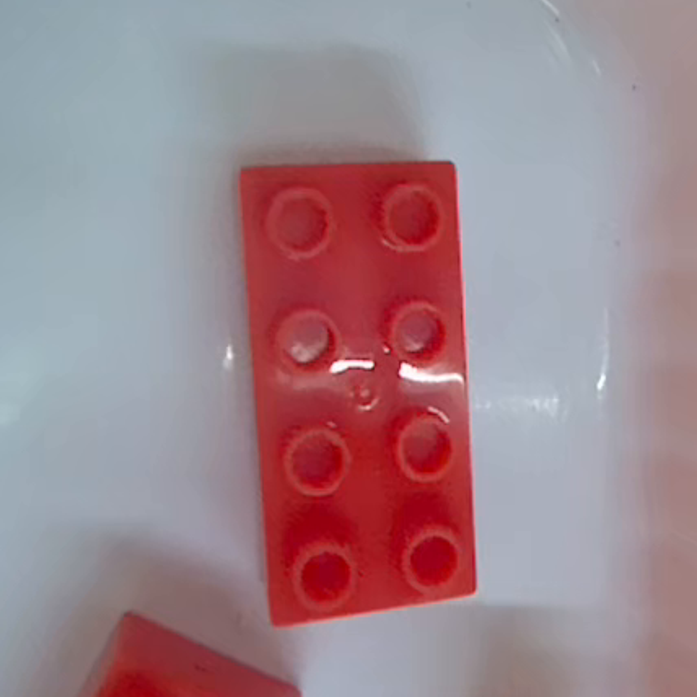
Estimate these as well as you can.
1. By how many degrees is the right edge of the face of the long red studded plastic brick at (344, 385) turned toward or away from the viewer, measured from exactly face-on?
5° away
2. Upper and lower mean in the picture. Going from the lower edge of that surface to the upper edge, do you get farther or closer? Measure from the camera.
closer
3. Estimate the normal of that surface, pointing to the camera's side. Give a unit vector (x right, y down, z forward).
x=0.09, y=0.12, z=-0.99
